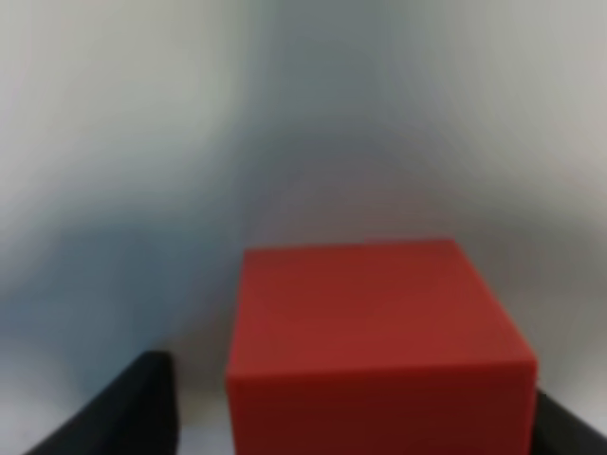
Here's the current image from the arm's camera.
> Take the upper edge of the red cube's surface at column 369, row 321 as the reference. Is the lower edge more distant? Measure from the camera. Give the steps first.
Normal (right, down, forward): x=-0.02, y=-0.88, z=-0.47
Result: No.
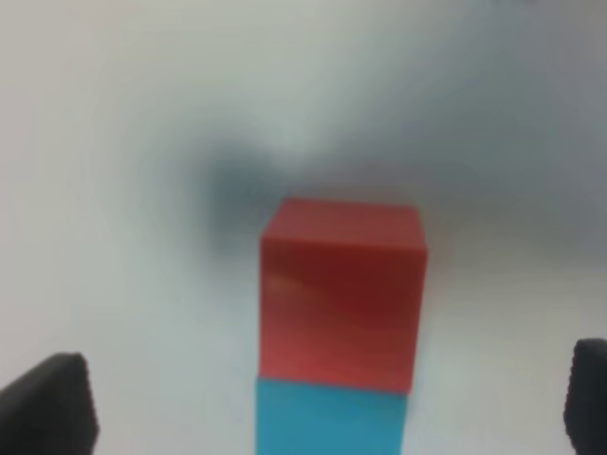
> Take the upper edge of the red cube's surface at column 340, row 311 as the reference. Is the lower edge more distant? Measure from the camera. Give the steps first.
Normal (right, down, forward): x=-0.10, y=0.29, z=-0.95
Result: Yes.
